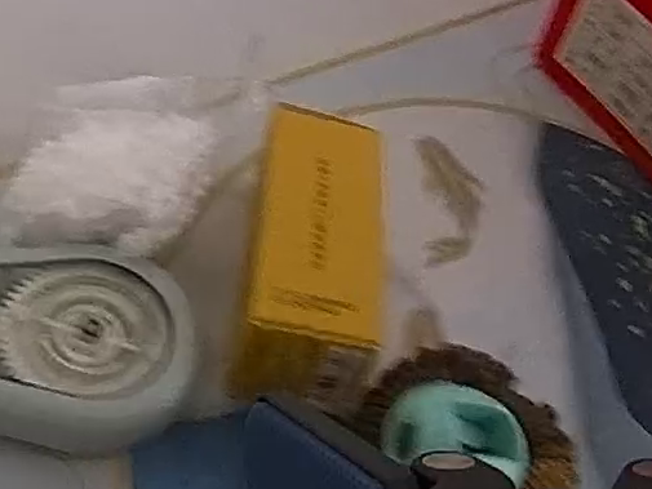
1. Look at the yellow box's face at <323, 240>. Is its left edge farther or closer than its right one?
Closer.
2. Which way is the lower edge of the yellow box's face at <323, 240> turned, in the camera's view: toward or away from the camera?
Toward.
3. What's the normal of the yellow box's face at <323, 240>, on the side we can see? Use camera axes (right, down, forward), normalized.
x=0.29, y=-0.62, z=-0.73
